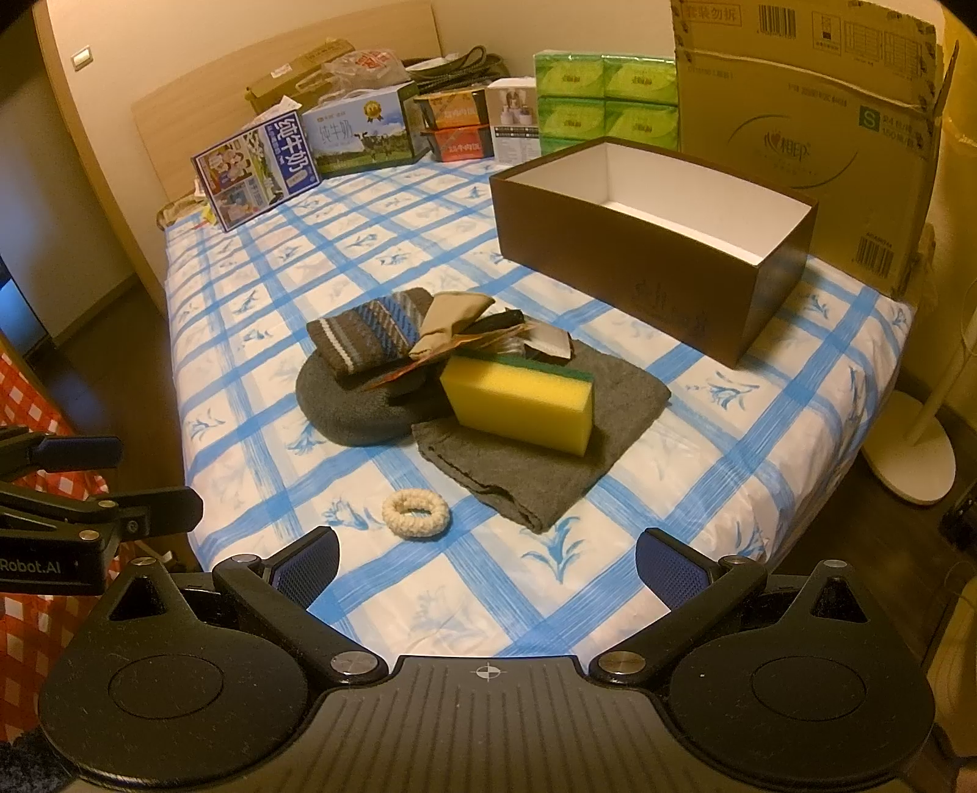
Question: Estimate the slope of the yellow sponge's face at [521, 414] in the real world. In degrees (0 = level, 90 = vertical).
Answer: 87°.

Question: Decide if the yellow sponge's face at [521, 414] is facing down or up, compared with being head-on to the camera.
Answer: Down.

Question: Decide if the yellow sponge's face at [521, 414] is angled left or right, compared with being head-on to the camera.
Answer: Left.

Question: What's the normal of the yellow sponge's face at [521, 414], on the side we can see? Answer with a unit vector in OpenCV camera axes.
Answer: [-0.39, 0.74, -0.55]

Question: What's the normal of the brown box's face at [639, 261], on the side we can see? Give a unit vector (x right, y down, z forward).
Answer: [-0.74, 0.55, -0.38]

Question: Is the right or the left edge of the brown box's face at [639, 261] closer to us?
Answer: Right.

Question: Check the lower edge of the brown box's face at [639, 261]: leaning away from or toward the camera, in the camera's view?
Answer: Away.

